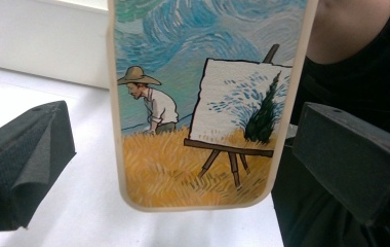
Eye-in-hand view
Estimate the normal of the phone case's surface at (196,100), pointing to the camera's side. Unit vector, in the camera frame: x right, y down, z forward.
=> [0.11, 0.35, -0.93]
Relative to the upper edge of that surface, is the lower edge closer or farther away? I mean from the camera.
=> farther away
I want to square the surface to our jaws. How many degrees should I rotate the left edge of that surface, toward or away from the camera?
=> turn it 1° away from the camera
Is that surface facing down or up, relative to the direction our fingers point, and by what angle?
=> 3° down
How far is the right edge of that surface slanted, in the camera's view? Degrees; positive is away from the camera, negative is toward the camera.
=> 7
